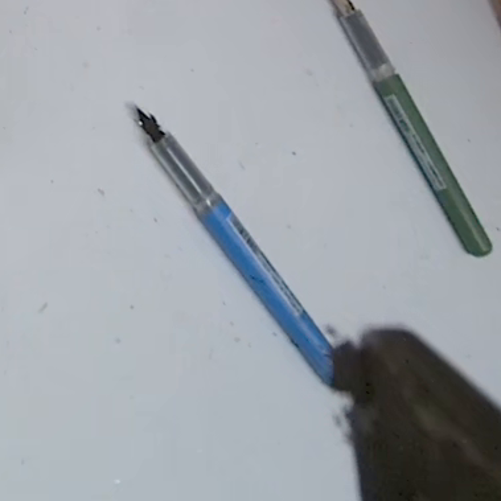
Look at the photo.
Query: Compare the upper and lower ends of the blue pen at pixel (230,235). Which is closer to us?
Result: Upper
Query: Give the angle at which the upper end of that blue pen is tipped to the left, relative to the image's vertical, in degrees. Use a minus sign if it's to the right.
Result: 37
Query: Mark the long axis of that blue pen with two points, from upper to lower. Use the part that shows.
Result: (135,109) and (339,380)
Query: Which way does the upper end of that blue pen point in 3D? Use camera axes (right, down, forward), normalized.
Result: (-0.59, -0.75, -0.29)
